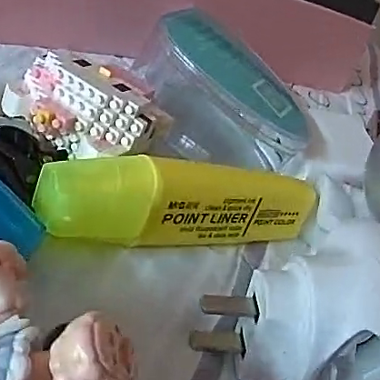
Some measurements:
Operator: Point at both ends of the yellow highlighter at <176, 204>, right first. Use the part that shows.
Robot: <316, 214> and <33, 194>
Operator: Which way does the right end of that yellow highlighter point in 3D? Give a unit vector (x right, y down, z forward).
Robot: [0.77, 0.07, 0.64]
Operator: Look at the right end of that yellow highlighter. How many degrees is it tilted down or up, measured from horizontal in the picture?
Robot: Down by 4°.
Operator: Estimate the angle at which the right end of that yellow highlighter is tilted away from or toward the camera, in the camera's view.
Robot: Away by 42°.
